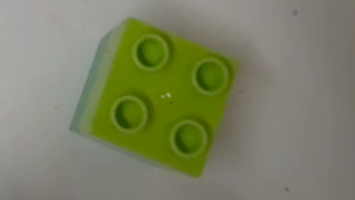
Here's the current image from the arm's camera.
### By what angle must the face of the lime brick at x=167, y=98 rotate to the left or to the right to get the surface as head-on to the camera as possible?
turn it to the left by 19 degrees

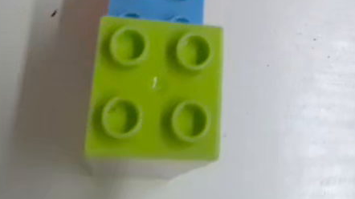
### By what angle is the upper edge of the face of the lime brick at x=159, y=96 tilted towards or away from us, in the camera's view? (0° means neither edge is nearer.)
away from us by 4 degrees

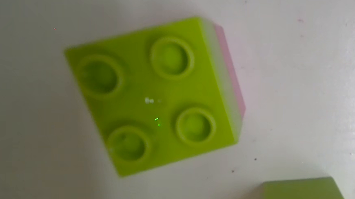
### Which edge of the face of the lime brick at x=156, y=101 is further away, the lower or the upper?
the lower edge

